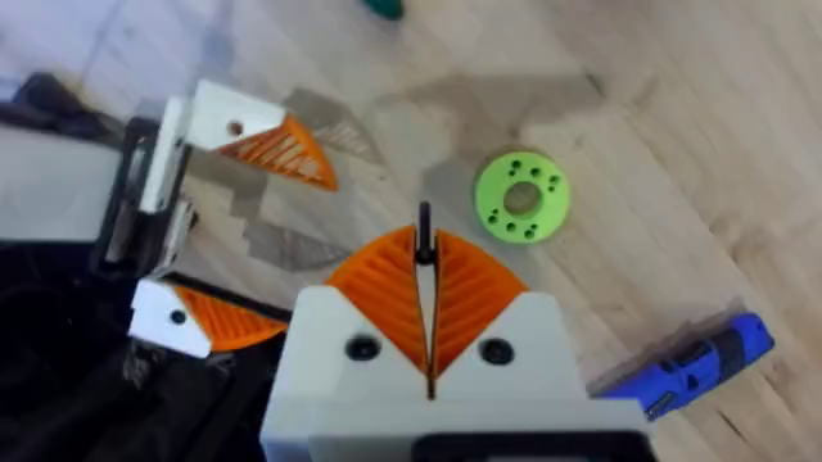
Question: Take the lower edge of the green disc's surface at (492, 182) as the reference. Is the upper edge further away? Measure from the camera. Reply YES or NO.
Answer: NO

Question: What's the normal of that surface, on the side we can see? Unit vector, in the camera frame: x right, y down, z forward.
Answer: x=-0.07, y=0.32, z=-0.95

